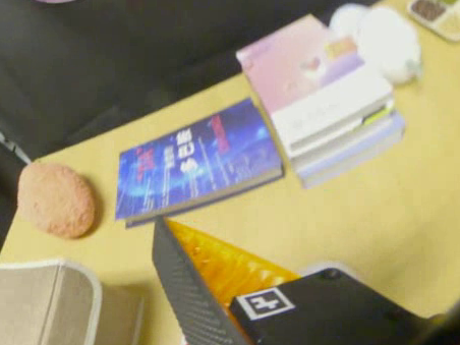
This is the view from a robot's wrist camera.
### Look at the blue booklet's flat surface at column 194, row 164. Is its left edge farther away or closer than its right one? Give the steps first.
Normal (right, down, forward): (-0.32, -0.55, -0.77)
Result: Farther away.

